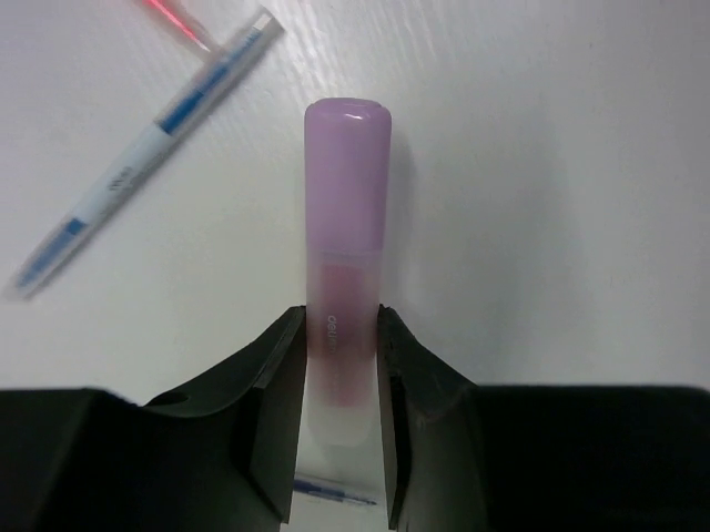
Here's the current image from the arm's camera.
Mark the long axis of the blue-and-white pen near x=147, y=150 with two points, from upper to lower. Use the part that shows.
x=274, y=18 and x=9, y=296

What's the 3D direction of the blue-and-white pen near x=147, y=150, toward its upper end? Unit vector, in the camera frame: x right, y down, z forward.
[0.76, -0.61, -0.24]

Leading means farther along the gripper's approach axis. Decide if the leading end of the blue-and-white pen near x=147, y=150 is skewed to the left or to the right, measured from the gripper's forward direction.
Right.

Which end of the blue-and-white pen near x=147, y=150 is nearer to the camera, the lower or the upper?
Upper.

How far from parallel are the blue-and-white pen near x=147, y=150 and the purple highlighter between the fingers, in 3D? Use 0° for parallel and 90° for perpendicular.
47°.

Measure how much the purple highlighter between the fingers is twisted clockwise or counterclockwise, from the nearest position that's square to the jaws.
CW by 3°.

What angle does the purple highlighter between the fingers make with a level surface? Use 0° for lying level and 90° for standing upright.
4°.

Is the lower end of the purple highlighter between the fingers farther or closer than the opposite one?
Farther.

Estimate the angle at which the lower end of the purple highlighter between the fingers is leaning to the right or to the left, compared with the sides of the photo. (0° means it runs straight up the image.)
Left by 1°.

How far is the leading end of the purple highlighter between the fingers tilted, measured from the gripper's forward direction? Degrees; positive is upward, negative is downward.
63

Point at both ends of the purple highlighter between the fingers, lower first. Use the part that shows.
x=339, y=443 and x=346, y=98

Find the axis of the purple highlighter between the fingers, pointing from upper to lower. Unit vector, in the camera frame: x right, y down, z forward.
[-0.03, 0.92, 0.38]

